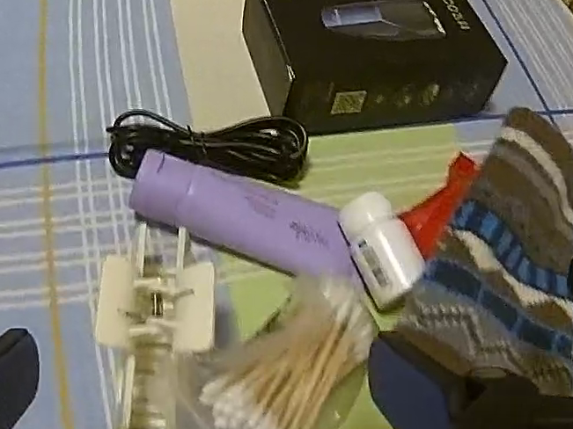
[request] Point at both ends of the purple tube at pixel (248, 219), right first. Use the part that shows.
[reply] (362, 260) and (135, 177)
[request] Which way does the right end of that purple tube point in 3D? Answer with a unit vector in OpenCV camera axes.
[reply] (0.92, 0.34, 0.19)
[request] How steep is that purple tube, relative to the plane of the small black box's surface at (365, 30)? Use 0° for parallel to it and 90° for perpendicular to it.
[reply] 8 degrees
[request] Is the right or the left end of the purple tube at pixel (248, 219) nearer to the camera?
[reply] left
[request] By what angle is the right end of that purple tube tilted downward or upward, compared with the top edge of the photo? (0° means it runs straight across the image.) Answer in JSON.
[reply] {"direction": "down", "degrees": 20}
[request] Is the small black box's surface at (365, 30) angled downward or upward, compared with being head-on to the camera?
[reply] up
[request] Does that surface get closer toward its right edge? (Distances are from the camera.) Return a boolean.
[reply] false
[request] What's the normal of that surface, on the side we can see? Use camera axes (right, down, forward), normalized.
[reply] (0.20, -0.49, -0.85)
